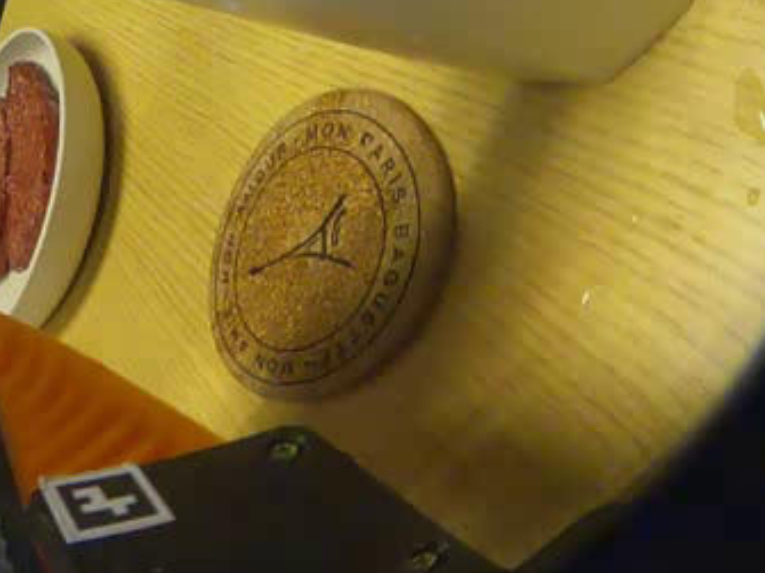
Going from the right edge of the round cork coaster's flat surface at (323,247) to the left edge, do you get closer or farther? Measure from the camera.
farther
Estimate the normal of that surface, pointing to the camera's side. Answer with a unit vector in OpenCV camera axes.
(-0.73, -0.04, -0.68)
